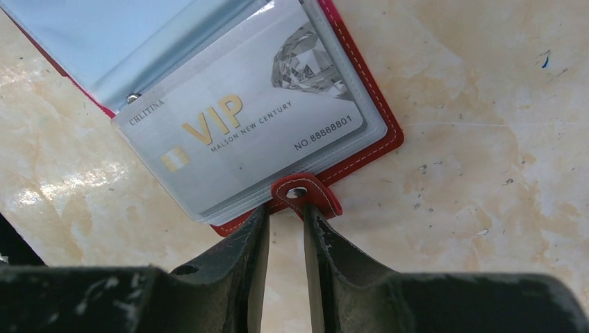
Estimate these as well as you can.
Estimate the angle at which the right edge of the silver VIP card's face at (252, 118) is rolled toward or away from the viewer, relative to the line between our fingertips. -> 4° toward the viewer
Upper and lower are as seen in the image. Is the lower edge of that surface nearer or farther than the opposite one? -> farther
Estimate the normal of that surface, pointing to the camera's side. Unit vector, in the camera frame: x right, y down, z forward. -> x=-0.07, y=0.41, z=-0.91
